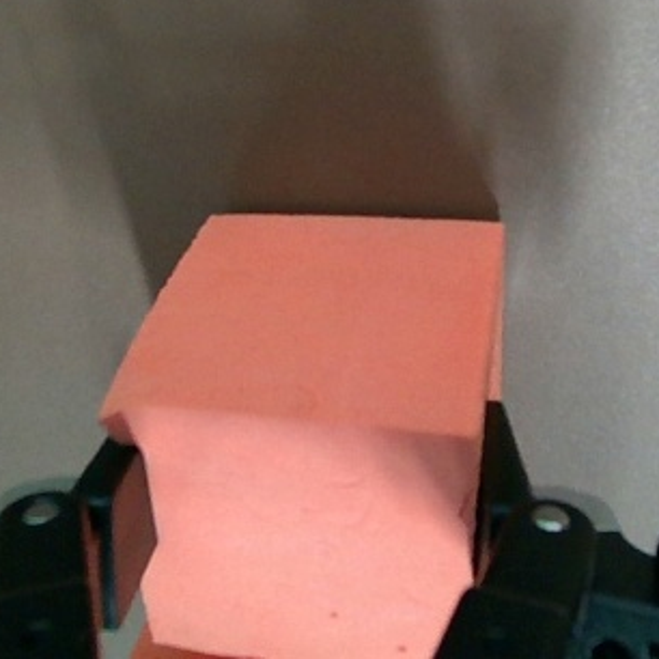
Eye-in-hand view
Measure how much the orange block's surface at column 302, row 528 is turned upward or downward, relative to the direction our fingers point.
down by 20 degrees

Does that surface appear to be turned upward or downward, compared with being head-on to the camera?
down

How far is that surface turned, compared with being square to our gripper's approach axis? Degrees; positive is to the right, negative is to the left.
-11

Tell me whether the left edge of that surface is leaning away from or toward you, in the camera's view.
away

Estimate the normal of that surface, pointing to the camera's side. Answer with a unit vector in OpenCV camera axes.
(-0.22, 0.60, -0.77)

